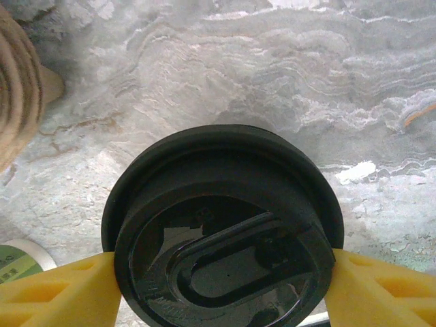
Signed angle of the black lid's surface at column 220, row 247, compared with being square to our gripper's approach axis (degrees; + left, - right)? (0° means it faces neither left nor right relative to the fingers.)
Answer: 6
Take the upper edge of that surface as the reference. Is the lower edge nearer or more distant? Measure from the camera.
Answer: More distant
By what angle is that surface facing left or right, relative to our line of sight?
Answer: Left by 7 degrees
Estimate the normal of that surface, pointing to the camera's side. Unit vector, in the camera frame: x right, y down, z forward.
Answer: [-0.10, 0.32, -0.94]
